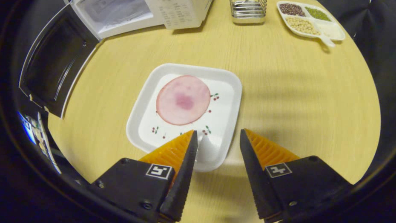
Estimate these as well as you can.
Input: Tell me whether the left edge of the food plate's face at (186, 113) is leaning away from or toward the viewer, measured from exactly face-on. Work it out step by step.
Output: Normal (right, down, forward): (-0.25, -0.24, -0.94)
Result: Away
